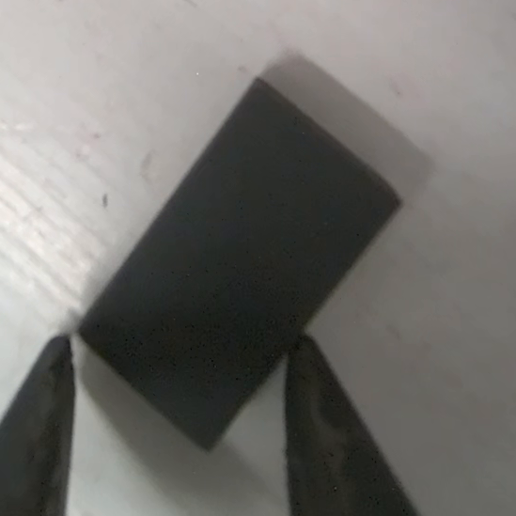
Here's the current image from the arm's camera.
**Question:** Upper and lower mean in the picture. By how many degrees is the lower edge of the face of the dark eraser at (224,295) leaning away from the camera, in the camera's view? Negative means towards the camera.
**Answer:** 29

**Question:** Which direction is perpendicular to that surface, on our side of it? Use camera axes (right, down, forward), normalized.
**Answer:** (-0.09, 0.43, -0.90)

